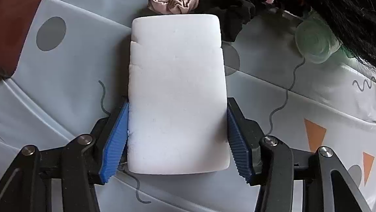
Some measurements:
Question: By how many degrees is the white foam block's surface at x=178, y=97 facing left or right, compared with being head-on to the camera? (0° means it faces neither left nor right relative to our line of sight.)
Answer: 0 degrees

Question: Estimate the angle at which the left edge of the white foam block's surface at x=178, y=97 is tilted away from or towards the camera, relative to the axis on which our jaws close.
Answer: 1 degree away from the camera

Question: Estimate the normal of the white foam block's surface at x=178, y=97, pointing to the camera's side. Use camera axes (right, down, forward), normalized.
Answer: (0.05, -0.07, -1.00)

